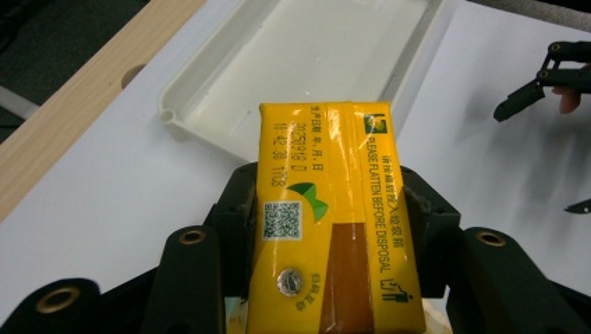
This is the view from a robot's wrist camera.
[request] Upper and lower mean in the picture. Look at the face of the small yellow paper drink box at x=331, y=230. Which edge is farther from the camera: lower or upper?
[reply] upper
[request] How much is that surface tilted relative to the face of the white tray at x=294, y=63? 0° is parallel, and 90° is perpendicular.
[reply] 4 degrees
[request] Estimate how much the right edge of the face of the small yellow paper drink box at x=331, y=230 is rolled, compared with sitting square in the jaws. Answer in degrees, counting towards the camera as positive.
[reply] 0
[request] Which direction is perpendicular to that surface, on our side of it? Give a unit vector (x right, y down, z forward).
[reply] x=0.01, y=-0.42, z=-0.91
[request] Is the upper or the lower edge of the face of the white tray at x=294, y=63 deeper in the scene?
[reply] upper
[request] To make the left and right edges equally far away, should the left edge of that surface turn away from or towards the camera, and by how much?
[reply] turn it towards the camera by 4 degrees
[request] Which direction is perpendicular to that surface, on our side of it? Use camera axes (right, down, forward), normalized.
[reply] x=-0.05, y=-0.38, z=-0.92
